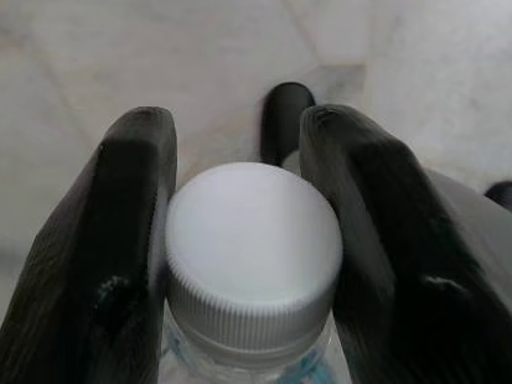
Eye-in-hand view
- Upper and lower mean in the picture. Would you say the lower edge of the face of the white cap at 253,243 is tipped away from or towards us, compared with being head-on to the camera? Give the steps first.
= Normal (right, down, forward): [0.04, -0.64, -0.77]
Result: Towards
